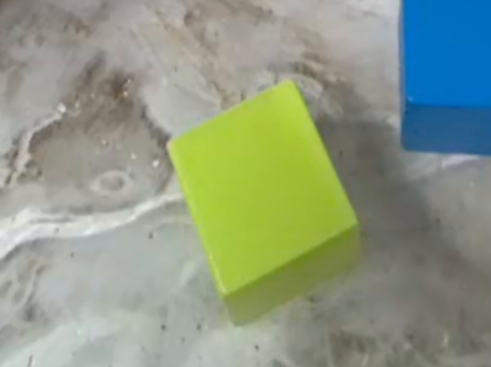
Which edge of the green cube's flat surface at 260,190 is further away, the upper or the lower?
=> Upper
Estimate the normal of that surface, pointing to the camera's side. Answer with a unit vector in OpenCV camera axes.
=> (-0.09, -0.26, -0.96)
